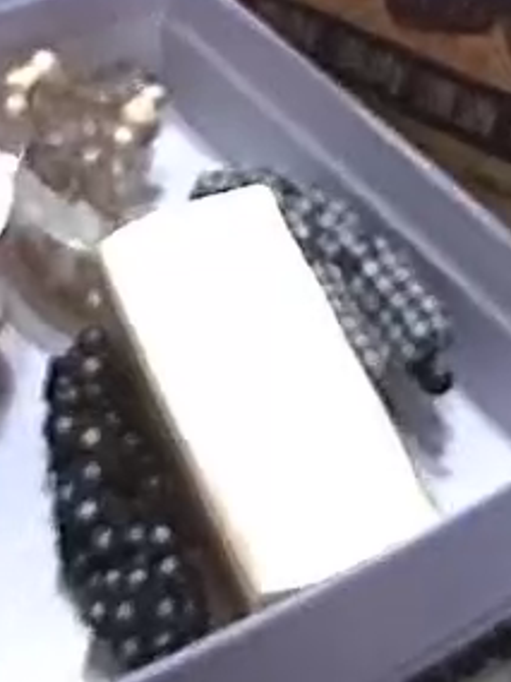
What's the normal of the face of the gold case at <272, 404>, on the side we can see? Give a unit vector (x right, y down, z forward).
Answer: x=-0.01, y=-0.50, z=-0.87
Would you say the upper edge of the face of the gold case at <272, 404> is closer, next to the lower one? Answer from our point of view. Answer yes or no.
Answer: no
